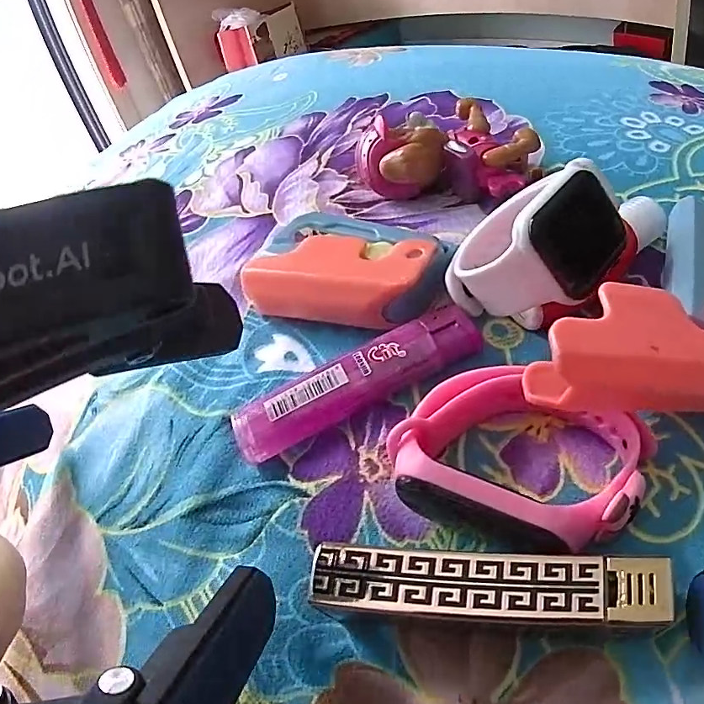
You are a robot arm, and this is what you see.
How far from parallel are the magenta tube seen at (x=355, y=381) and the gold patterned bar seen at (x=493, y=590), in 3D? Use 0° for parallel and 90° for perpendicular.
36°.
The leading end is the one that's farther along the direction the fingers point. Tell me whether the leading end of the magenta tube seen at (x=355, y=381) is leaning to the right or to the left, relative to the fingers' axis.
Right.
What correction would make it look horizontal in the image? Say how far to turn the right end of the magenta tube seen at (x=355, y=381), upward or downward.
Turn it 28° down.
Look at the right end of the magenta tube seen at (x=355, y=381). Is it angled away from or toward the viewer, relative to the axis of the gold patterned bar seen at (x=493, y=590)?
Away.
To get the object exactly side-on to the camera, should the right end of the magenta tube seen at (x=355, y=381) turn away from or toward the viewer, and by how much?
Turn it 2° toward the viewer.
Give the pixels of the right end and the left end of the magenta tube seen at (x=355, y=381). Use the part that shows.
(x=474, y=319) and (x=237, y=447)
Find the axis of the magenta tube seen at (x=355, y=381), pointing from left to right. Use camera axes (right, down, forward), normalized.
[0.89, -0.46, 0.05]
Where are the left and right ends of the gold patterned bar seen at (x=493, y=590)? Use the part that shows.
(x=311, y=571) and (x=675, y=594)
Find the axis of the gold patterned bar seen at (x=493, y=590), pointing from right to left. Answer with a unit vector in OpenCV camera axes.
[-0.94, -0.01, 0.34]
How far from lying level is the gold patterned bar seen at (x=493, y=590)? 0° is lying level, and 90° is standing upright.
1°.
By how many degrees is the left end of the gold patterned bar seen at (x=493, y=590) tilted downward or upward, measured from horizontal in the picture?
4° up.
